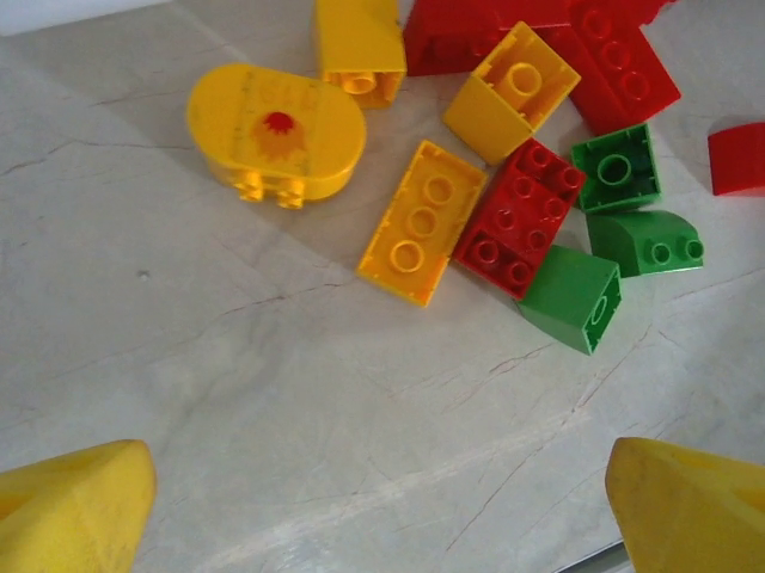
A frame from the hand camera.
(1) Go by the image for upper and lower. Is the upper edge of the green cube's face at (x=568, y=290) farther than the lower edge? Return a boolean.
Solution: true
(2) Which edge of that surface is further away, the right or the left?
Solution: left
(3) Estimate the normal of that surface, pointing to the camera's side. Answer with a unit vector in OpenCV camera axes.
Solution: x=-0.47, y=-0.46, z=-0.76
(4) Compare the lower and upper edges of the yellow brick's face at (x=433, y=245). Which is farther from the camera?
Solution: upper
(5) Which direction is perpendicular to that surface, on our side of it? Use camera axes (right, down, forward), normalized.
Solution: x=0.10, y=-0.14, z=-0.98
